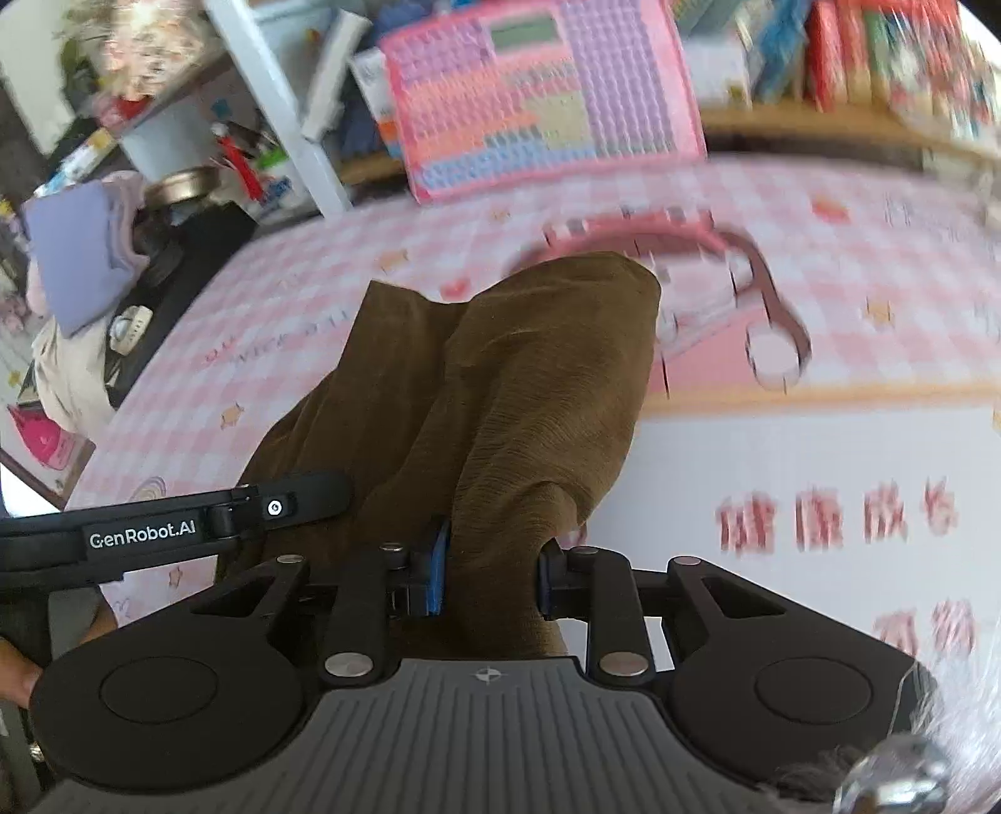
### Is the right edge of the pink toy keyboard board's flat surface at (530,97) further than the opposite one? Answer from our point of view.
no

